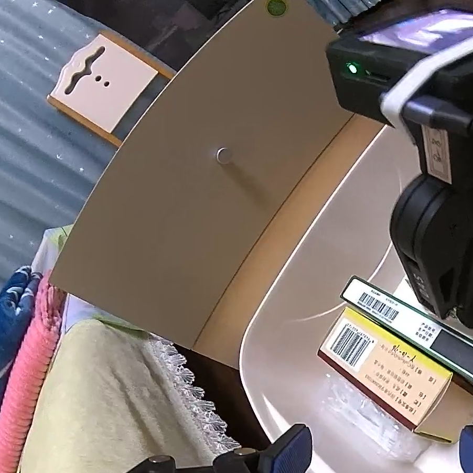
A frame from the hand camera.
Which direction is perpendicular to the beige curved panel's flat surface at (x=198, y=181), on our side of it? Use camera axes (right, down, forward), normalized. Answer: x=0.31, y=0.19, z=-0.93
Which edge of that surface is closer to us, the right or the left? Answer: Left.
